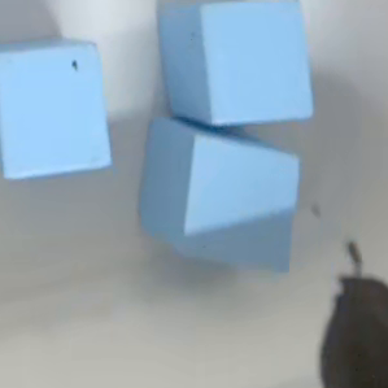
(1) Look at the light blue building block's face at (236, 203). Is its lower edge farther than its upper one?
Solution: yes
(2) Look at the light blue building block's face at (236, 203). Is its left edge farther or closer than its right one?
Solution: closer
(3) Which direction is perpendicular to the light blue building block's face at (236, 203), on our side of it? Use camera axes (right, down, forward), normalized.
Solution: [0.39, 0.22, -0.89]
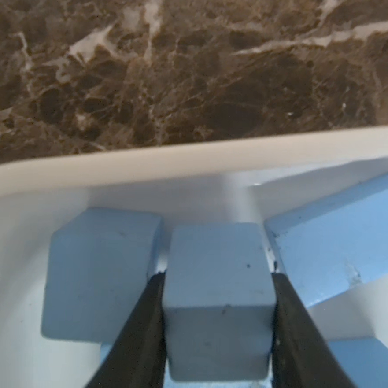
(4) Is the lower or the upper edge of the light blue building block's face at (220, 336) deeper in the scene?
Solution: lower
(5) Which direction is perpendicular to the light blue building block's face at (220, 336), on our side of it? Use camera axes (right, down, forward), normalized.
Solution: [-0.05, 0.45, -0.89]
